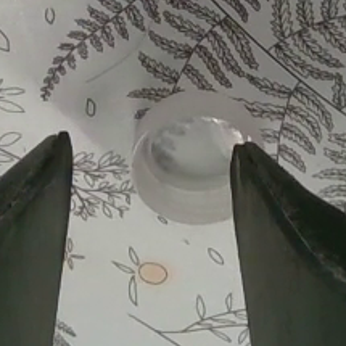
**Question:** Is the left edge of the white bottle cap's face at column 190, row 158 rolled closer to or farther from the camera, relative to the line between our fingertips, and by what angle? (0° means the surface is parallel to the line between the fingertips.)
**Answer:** 2 deg farther

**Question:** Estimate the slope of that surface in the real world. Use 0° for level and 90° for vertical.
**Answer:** 1 deg

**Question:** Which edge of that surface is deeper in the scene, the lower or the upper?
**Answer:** Lower

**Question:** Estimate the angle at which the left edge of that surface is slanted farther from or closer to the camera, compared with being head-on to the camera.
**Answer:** 0 deg

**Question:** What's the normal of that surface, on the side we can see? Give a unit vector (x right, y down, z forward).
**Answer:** [-0.03, 0.58, -0.81]

